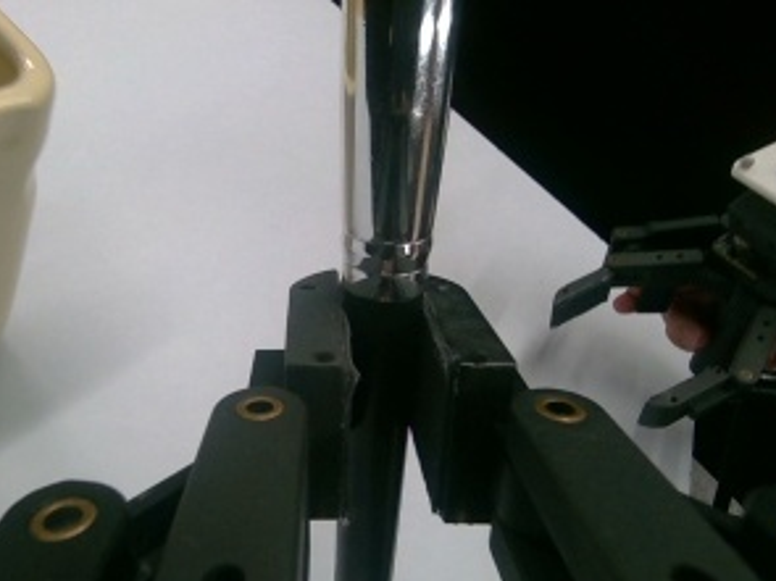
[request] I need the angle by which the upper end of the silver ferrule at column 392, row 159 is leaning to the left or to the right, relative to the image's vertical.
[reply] 3° right.
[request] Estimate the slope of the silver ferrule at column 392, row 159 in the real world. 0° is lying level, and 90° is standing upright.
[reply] 57°.
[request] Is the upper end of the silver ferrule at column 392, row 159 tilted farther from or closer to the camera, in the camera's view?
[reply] Closer.
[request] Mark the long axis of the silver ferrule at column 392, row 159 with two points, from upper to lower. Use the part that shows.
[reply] column 401, row 1 and column 384, row 298
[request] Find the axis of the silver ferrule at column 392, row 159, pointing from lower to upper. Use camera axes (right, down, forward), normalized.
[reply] (0.05, -0.88, -0.48)
